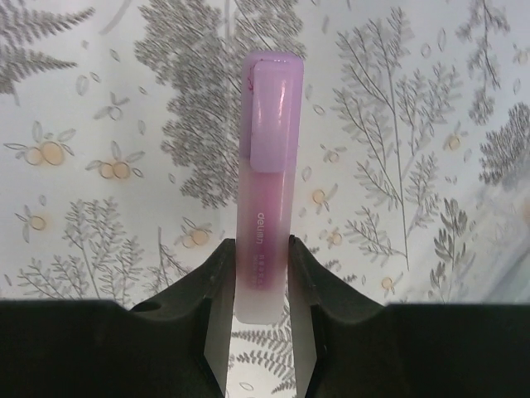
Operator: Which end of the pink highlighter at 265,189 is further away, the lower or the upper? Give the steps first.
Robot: Ends: lower 257,324; upper 274,51
Axis, upper to lower (right, down, forward): x=-0.06, y=0.92, z=0.38
Result: lower
